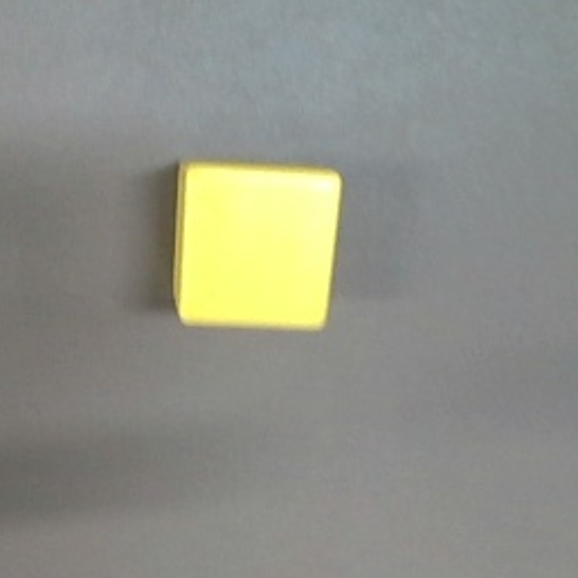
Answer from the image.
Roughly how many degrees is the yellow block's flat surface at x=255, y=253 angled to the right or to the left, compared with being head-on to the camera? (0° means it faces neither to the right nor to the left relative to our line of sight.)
6° to the right.

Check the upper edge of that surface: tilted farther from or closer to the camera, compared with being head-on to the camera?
Closer to the camera.

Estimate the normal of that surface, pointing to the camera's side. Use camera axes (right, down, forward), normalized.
(0.13, 0.18, -0.97)

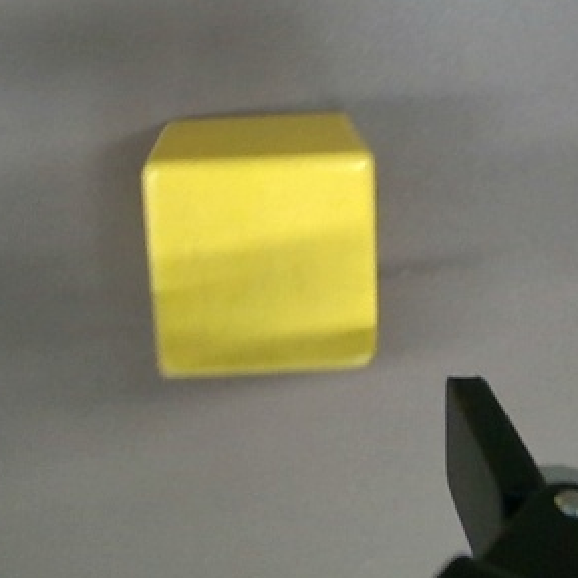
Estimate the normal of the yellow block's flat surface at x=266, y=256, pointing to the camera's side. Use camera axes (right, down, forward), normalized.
(0.03, 0.36, -0.93)

